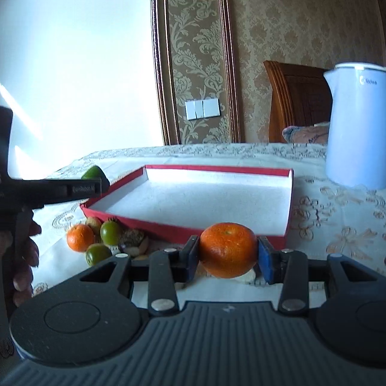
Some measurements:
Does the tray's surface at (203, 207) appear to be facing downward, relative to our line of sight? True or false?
False.
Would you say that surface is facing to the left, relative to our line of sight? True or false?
True.
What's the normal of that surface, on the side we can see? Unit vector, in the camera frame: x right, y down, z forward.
[-0.16, -0.88, -0.45]
